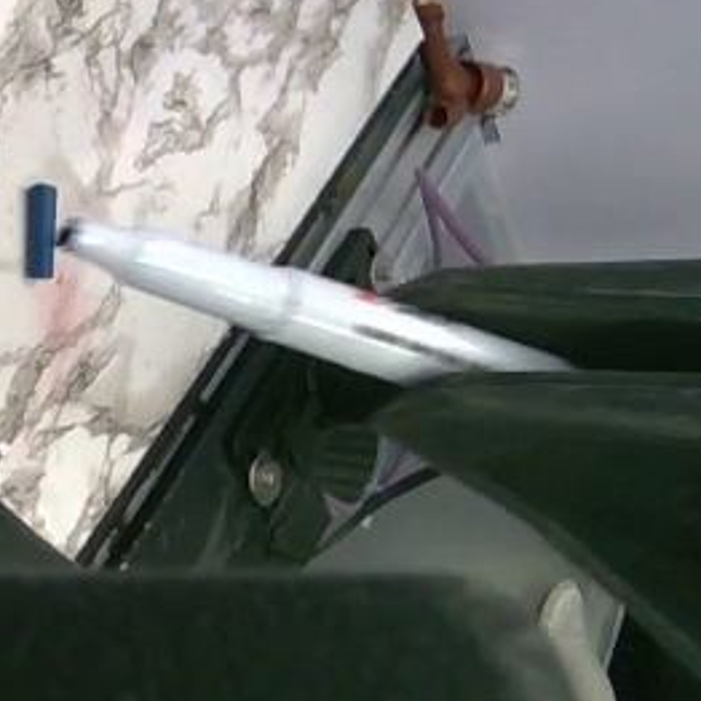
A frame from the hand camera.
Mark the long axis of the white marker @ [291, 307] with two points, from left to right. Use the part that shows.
[60, 236] and [563, 390]
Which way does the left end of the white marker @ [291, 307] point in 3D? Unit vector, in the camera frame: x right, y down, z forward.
(-0.85, -0.26, -0.46)
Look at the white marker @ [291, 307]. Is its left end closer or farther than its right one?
closer
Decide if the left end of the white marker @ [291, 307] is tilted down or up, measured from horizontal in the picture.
up
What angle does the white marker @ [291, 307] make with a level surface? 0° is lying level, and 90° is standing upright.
34 degrees
